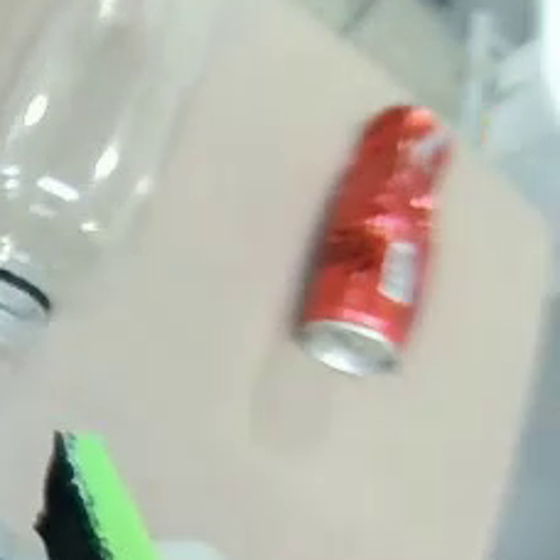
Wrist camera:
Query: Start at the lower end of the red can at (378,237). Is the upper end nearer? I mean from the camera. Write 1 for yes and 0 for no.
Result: 0
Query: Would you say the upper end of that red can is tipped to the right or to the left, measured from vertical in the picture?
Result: Right.
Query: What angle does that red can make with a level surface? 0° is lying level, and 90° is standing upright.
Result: 0°.
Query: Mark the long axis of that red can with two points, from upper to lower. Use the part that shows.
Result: (409,102) and (338,369)
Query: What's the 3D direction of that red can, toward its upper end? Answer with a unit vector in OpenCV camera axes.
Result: [0.31, -0.86, 0.40]
